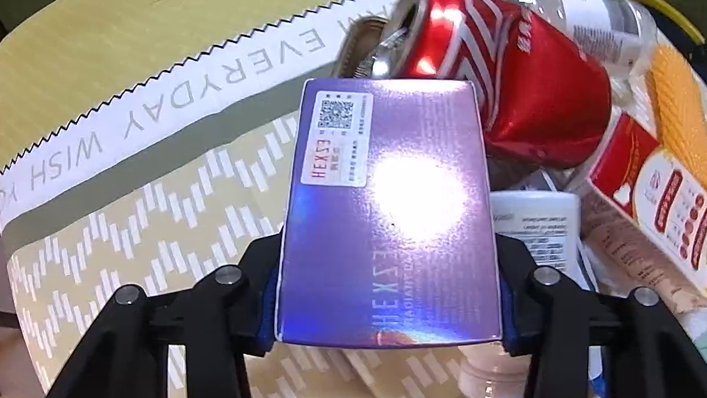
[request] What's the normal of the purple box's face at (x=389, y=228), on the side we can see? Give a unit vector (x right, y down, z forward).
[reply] (-0.05, -0.36, -0.93)
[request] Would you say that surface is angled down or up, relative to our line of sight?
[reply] Up
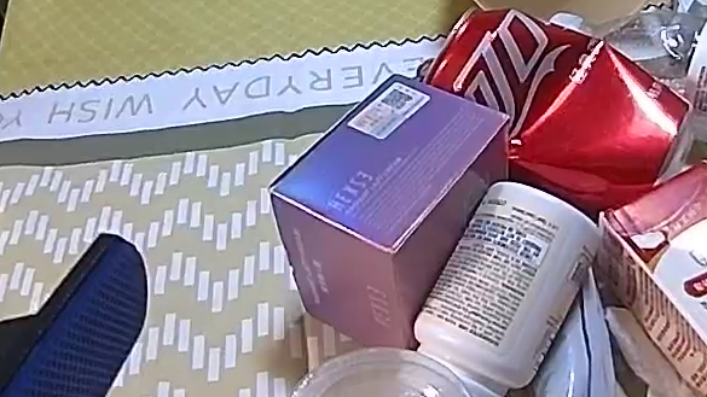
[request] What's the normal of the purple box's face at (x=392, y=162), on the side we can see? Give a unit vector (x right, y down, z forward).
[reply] (-0.09, -0.66, -0.74)
